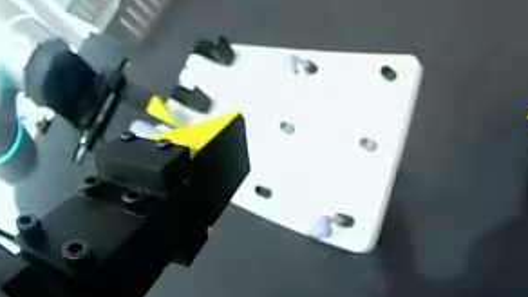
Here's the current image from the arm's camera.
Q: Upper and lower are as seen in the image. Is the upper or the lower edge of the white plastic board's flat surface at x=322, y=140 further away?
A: Upper.
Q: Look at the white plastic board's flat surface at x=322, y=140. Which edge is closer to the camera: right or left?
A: Right.
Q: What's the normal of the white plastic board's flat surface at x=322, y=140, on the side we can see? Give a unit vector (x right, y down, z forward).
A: (-0.62, -0.32, -0.71)
